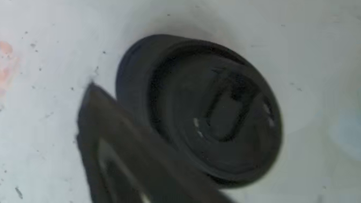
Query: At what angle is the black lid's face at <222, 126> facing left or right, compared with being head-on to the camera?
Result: 32° right
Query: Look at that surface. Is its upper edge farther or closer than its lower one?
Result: Closer
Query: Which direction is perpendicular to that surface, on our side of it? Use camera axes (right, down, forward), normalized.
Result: (0.47, 0.14, -0.87)
